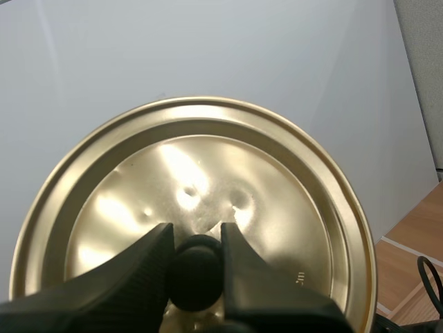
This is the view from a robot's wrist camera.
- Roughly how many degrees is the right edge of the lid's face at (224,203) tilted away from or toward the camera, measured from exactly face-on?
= 1° away.
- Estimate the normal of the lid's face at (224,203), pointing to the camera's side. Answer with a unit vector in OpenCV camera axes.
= x=0.01, y=-0.13, z=-0.99
